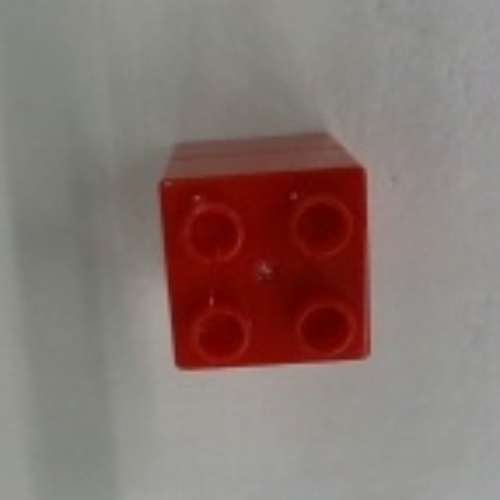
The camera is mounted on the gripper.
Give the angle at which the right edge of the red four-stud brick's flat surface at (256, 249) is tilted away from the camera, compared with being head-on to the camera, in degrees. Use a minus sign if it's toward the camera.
3
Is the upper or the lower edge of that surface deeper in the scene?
The lower edge
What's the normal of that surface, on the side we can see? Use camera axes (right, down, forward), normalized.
x=0.05, y=0.24, z=-0.97
